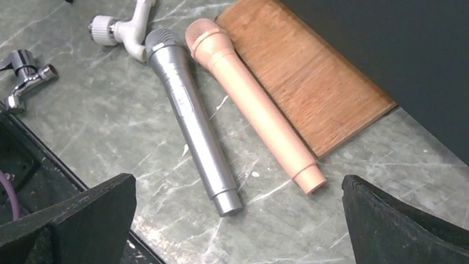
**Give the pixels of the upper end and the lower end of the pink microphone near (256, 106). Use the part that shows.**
(192, 23) and (318, 187)

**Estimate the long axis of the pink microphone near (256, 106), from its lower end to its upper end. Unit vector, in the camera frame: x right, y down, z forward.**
x=-0.55, y=-0.77, z=0.33

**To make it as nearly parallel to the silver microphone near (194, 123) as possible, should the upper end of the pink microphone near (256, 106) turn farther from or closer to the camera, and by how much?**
0 degrees.

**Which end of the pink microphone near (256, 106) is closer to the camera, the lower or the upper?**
The lower end.

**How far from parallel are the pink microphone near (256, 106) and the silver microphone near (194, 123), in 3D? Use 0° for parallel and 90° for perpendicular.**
12 degrees.

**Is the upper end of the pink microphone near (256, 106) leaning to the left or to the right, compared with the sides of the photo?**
To the left.

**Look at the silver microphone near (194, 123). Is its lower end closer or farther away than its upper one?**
Closer.

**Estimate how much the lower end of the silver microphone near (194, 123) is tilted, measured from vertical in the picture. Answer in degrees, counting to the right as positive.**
21

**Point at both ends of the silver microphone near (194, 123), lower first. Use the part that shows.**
(229, 215) and (158, 28)

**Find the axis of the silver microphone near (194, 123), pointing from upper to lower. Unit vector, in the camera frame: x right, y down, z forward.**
x=0.37, y=0.87, z=-0.32

